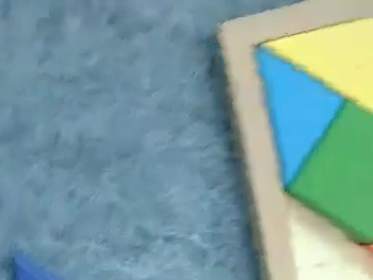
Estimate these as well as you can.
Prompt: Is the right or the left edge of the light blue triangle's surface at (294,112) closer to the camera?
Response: left

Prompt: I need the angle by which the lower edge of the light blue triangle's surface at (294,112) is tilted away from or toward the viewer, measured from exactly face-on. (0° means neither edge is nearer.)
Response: 9° toward

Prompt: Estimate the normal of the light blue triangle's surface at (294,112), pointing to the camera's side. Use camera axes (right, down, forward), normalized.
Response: x=0.24, y=-0.12, z=-0.96

